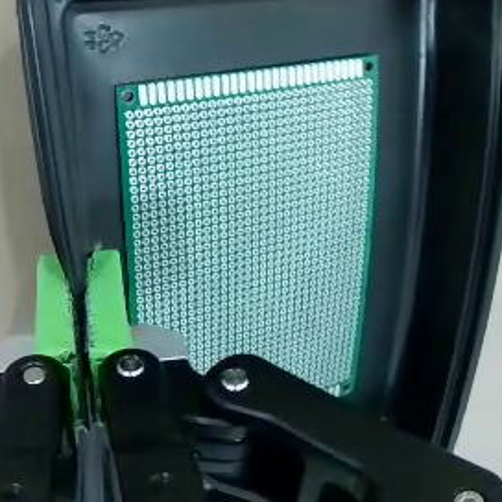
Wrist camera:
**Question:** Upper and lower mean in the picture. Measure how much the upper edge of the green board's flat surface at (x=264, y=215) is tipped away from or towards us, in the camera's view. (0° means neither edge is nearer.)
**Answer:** 23 degrees towards us

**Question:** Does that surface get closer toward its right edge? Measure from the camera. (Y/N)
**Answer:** N

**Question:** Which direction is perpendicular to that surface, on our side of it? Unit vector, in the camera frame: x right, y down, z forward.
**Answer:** (0.39, 0.41, -0.82)

